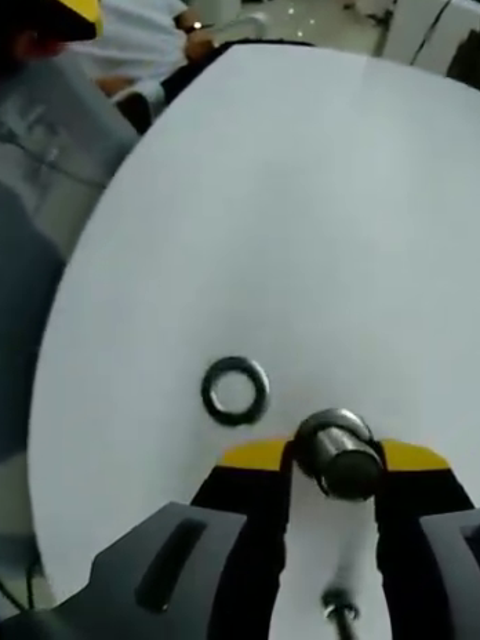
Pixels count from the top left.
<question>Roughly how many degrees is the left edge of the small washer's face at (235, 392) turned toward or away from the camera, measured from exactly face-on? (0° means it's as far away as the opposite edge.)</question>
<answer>12° away from the camera</answer>
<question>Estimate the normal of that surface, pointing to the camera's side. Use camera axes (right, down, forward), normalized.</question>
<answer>x=-0.18, y=-0.26, z=-0.95</answer>
